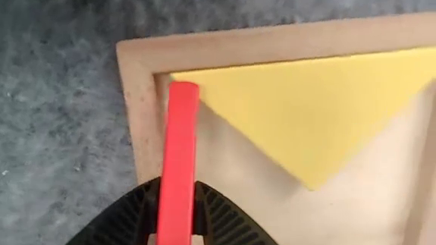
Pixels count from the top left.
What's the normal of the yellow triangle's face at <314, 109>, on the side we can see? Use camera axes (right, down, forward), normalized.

x=0.18, y=0.33, z=-0.92

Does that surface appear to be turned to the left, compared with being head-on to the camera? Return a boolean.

False

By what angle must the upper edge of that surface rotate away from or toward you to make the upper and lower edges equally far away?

Turn it 19° away from me

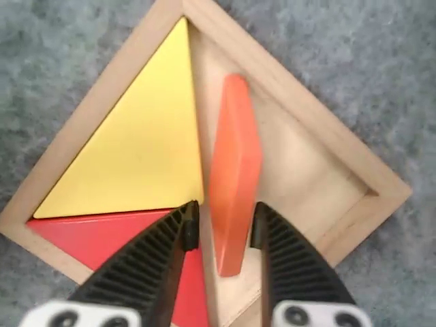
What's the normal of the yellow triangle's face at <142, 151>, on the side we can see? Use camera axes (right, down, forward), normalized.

x=-0.01, y=0.26, z=-0.96

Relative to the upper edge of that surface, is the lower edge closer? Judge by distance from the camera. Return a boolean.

False

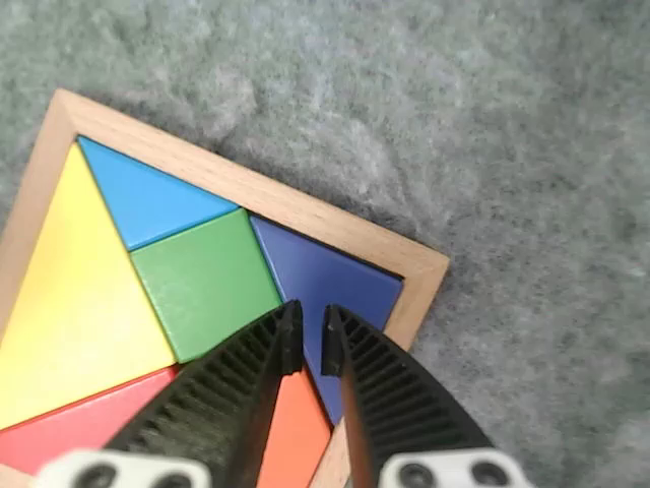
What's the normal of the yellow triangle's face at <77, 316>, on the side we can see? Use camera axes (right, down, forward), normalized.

x=-0.04, y=0.12, z=-0.99

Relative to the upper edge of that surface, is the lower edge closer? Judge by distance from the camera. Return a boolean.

False

